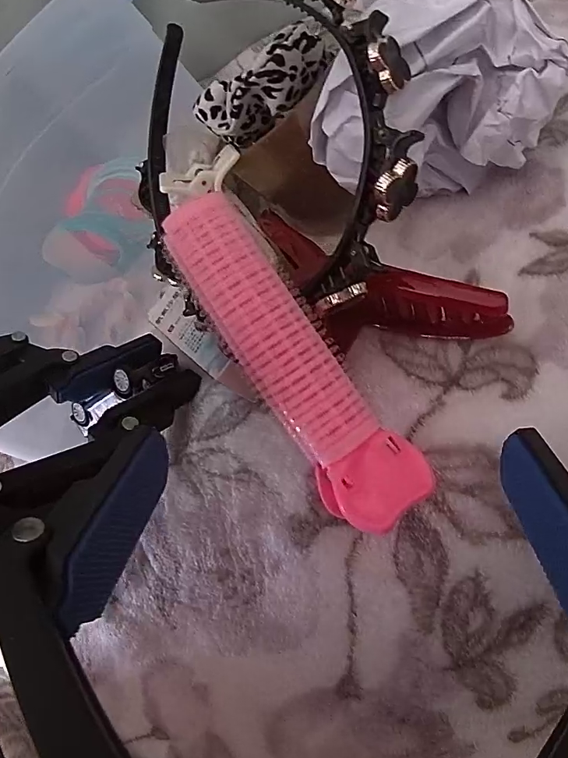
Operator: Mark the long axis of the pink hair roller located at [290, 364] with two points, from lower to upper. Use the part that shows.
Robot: [403, 520] and [184, 203]
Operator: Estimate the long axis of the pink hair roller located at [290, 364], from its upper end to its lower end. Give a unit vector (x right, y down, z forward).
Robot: (0.57, 0.82, 0.03)
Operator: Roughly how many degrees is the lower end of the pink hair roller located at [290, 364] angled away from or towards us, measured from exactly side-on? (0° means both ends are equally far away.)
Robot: 1 degree away from us
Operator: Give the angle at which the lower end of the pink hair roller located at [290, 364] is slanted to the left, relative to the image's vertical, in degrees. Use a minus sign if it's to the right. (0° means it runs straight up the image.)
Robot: -35
